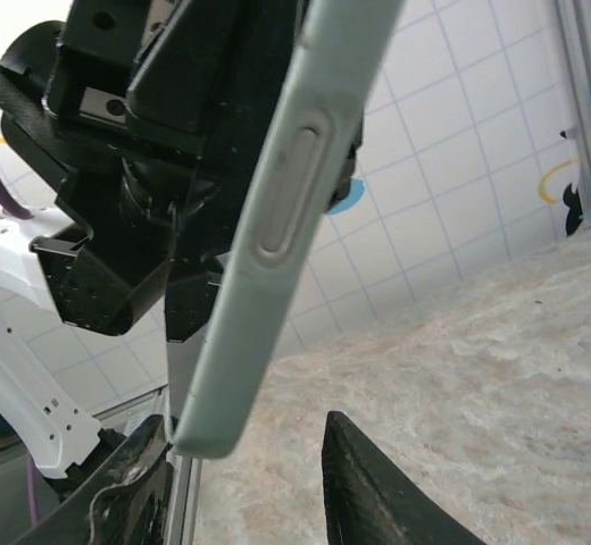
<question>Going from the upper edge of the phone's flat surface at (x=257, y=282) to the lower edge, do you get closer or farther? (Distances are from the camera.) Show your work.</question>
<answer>Normal (right, down, forward): x=0.08, y=0.37, z=-0.92
Result: Farther</answer>
